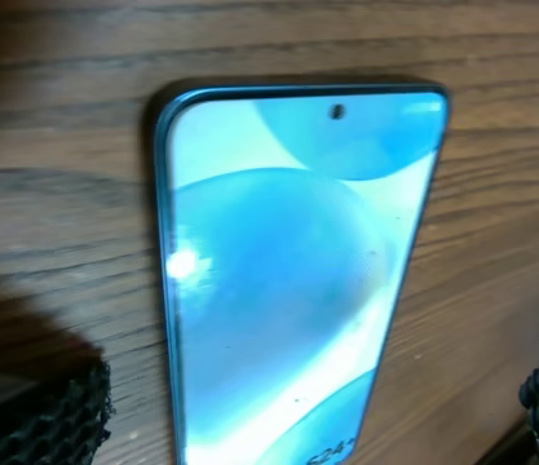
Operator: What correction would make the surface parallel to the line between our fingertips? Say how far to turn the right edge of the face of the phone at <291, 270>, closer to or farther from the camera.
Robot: Turn it closer to the camera by 33°
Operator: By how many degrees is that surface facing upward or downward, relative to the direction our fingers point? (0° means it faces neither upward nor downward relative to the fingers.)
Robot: Downward by 8°
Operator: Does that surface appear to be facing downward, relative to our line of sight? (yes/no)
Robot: Yes
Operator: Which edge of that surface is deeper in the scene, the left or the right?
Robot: The right edge
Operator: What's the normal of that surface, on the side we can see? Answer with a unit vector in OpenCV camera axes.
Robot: [0.49, 0.47, -0.74]
